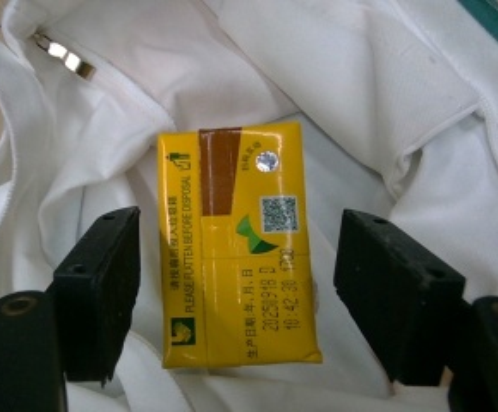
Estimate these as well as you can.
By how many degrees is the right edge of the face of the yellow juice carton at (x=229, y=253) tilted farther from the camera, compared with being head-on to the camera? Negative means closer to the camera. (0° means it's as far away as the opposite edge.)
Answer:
0
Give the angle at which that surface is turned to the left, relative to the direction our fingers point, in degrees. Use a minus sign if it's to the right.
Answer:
5
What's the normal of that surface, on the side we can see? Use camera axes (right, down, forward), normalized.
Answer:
[0.06, -0.16, -0.98]
